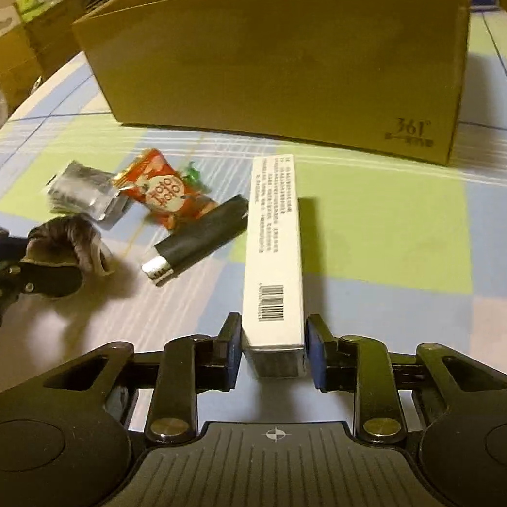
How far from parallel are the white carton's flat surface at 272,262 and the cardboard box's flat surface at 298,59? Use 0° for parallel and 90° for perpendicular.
83°
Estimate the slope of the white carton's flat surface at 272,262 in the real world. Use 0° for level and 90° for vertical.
5°
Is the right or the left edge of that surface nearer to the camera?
right
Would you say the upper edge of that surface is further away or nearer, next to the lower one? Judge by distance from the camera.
further away
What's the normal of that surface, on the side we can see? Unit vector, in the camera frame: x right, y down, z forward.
x=-0.15, y=-0.65, z=-0.75
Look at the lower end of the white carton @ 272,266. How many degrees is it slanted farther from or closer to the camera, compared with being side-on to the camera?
closer by 43°
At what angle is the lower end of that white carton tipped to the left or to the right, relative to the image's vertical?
0°
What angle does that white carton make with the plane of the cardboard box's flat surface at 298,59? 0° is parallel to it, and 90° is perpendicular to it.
66°
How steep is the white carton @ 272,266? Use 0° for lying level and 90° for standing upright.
5°
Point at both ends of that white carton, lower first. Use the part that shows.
273,377 and 272,154
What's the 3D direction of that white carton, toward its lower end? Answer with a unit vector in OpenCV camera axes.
x=-0.03, y=0.76, z=-0.65
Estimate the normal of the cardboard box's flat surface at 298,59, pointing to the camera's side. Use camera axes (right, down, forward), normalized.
x=-0.40, y=0.80, z=-0.45
